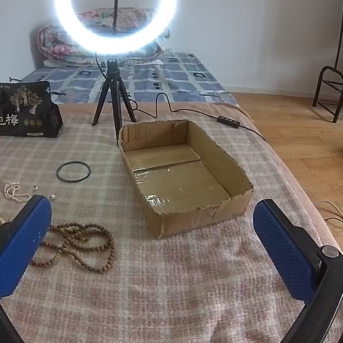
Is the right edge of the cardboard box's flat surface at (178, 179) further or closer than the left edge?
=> further
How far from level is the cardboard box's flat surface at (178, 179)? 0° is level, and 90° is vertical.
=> 2 degrees
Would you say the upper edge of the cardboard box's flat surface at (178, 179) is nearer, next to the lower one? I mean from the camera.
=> no
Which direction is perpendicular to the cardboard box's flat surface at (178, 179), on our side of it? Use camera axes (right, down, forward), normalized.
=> (0.07, -0.80, -0.60)
